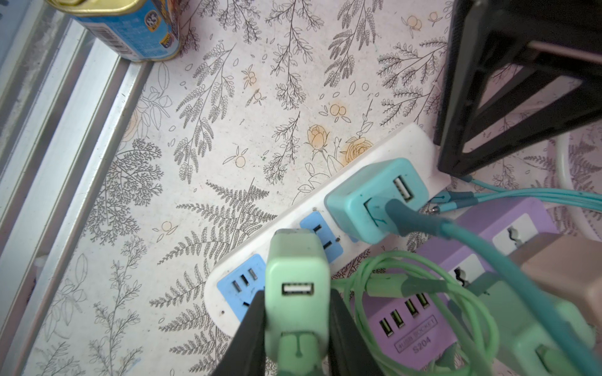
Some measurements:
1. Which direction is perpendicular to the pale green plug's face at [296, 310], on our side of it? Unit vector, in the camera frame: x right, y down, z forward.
(0.09, -0.01, -1.00)
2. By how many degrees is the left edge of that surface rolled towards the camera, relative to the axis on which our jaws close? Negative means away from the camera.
3
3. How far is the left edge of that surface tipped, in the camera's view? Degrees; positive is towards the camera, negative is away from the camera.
4
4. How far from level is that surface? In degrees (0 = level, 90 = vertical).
1 degree
